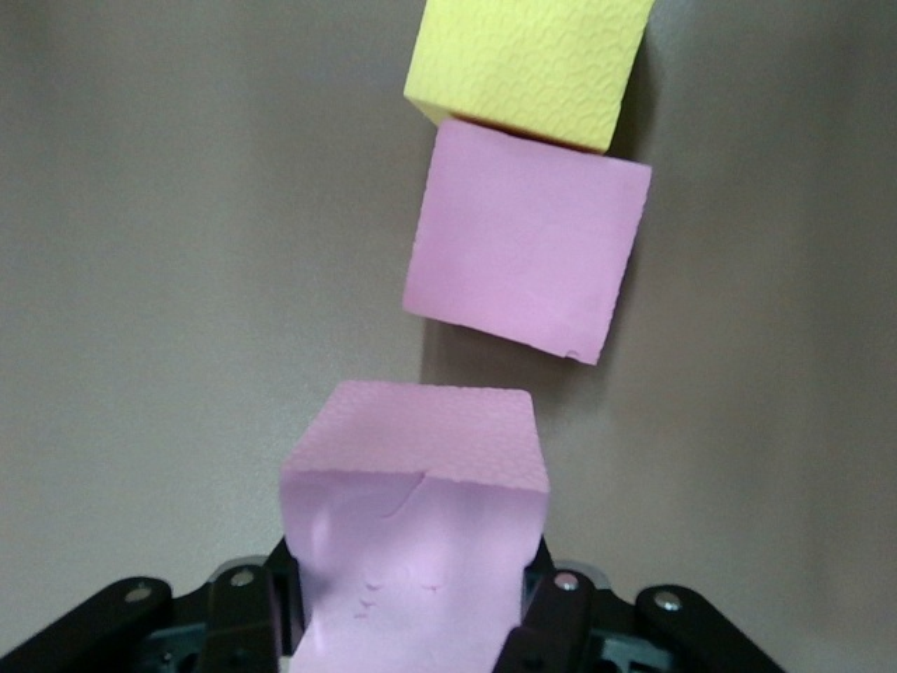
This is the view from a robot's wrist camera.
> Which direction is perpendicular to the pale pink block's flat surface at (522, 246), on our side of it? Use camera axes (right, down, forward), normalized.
(-0.13, 0.19, -0.97)
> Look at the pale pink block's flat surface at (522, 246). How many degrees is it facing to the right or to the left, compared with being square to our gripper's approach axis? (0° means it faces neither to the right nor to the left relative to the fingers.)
7° left.
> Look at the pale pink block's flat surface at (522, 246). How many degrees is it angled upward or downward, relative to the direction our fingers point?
7° down.
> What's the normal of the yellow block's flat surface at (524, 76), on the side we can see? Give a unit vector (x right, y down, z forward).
(-0.09, 0.21, -0.97)
